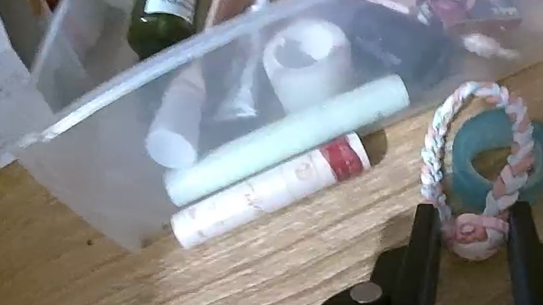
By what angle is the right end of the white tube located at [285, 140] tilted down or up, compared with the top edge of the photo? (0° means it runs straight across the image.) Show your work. Ends: right [406, 88]; left [168, 194]
Result: Up by 24 degrees.
